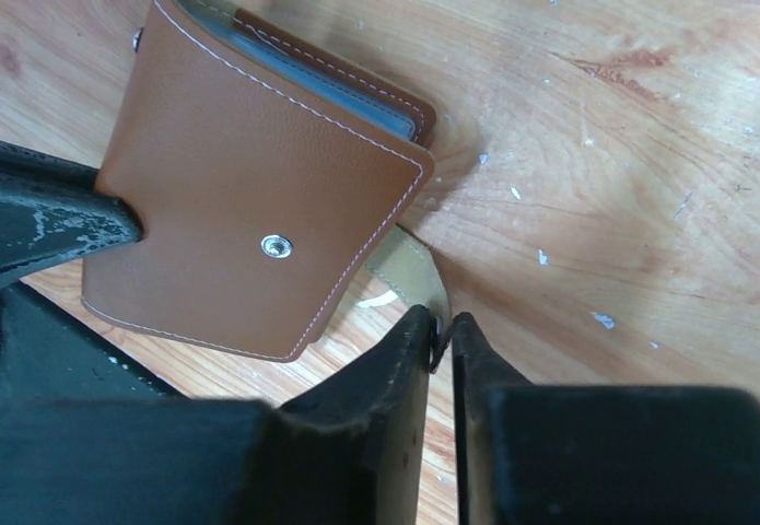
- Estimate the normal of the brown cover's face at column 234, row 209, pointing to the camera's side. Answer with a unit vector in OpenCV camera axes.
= (-0.13, 0.61, -0.78)
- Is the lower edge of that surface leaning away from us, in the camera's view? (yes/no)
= Yes
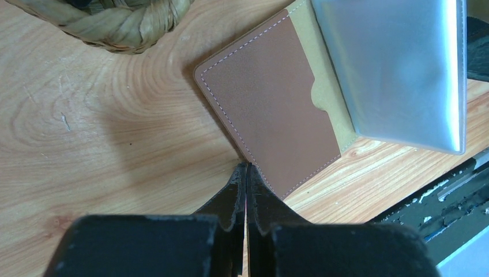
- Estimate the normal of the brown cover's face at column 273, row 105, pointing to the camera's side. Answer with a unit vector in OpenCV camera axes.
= (0.37, 0.26, -0.89)
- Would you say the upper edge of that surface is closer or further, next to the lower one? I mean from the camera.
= Closer
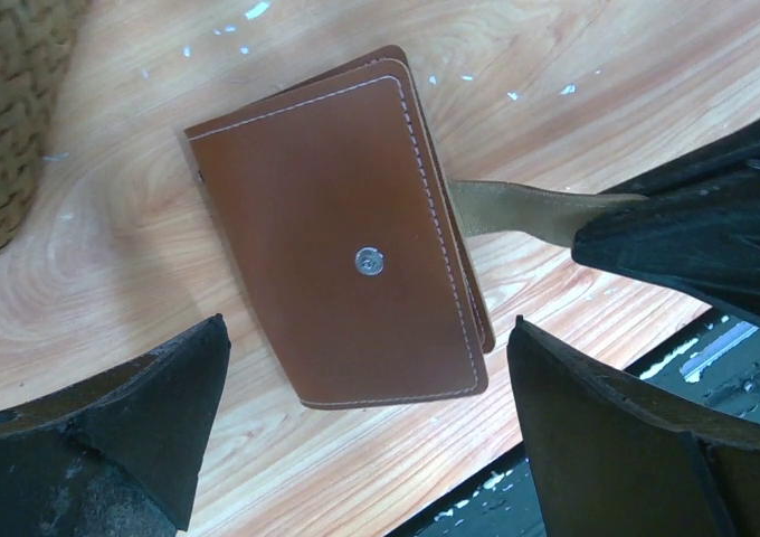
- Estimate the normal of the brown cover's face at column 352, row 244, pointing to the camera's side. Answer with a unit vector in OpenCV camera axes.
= (-0.25, 0.39, -0.88)
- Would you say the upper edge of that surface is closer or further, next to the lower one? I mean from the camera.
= Closer
